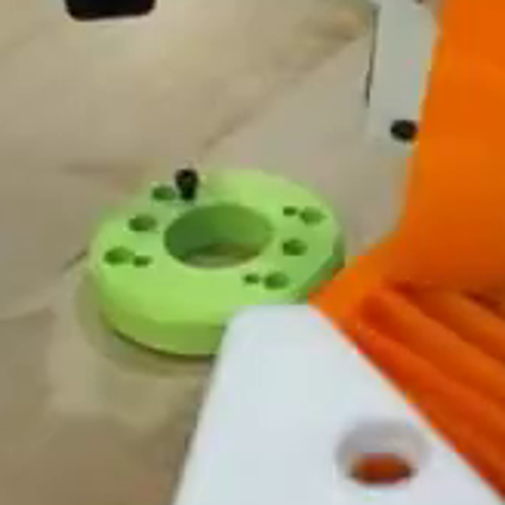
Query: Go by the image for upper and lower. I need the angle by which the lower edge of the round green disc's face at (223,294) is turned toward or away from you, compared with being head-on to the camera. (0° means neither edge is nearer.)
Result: 48 deg toward.
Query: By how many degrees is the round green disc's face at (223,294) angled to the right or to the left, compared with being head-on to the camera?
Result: 8 deg left.
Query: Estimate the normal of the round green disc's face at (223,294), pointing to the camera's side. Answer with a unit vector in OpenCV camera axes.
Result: [-0.08, -0.77, -0.64]
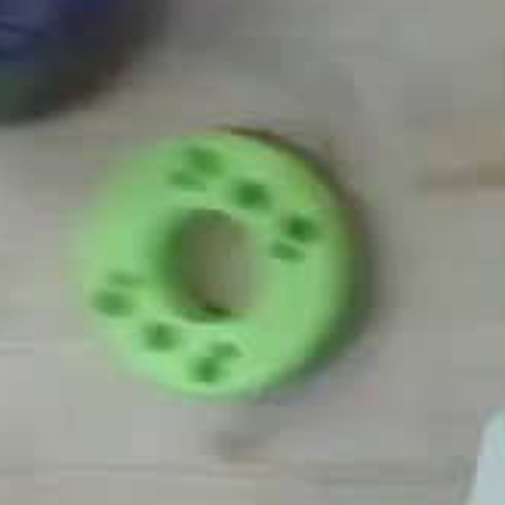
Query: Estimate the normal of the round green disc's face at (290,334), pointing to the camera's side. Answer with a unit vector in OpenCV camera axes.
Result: [-0.47, 0.06, -0.88]
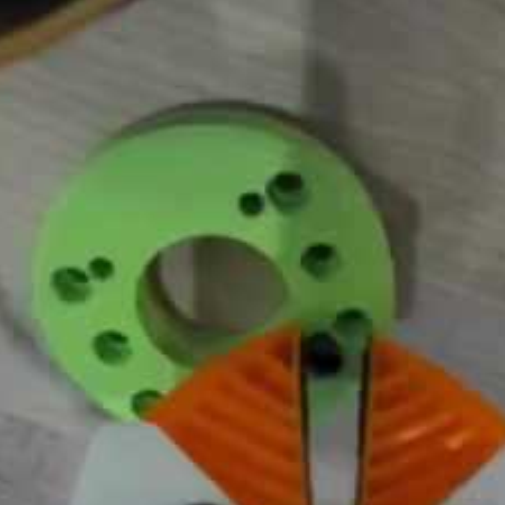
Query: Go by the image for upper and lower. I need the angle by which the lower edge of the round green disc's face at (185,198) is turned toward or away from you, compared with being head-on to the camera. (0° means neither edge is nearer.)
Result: 19 deg away.
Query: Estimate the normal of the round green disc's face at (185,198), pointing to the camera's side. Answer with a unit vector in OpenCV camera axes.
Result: [-0.08, 0.38, -0.92]
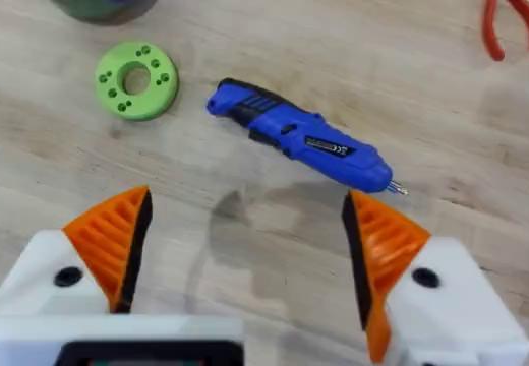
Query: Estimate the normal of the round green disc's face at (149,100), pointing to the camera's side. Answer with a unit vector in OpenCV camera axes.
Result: [0.03, -0.03, -1.00]
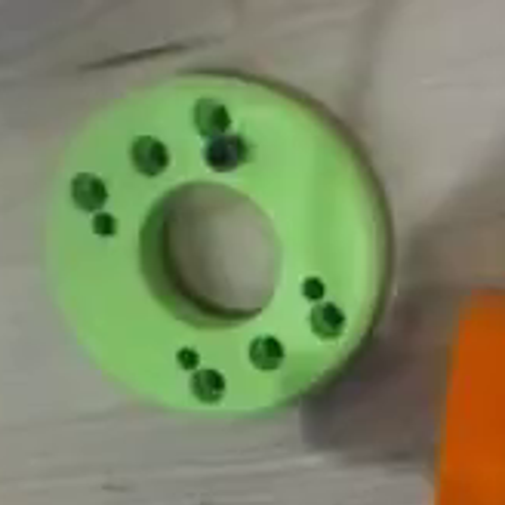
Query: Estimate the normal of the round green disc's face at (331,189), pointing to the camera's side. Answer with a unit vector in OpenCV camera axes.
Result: [-0.26, 0.11, -0.96]
